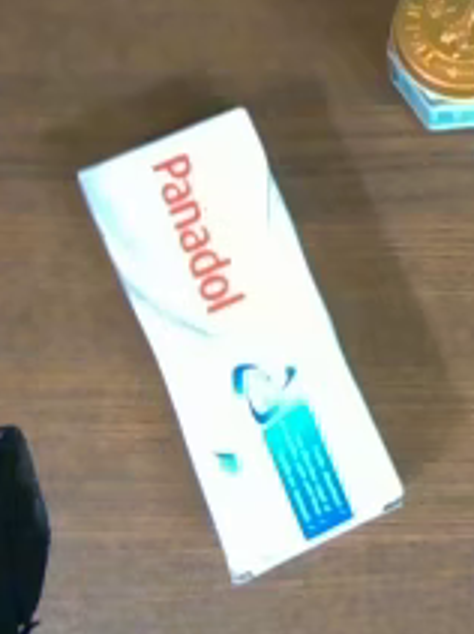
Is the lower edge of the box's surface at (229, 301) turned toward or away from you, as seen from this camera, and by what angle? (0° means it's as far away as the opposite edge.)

6 degrees toward

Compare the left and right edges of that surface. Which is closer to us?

right

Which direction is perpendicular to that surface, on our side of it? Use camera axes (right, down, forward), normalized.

x=-0.18, y=-0.09, z=-0.98

